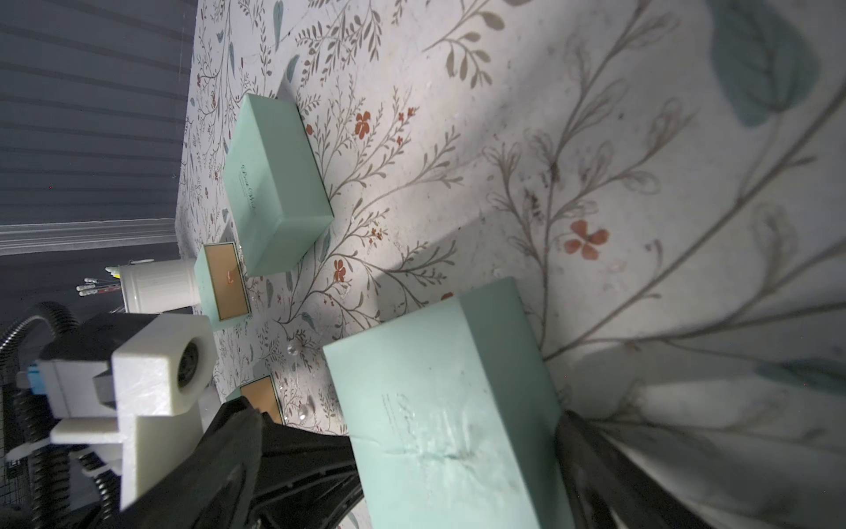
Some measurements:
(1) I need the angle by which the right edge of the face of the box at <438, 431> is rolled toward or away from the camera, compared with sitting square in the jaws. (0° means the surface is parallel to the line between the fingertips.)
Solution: 42 degrees toward the camera
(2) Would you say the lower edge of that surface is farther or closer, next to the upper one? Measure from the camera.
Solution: farther
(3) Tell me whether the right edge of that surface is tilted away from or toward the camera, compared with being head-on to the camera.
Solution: toward the camera
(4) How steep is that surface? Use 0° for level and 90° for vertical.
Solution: 4 degrees
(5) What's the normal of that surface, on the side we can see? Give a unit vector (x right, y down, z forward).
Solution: x=-0.64, y=0.12, z=-0.76
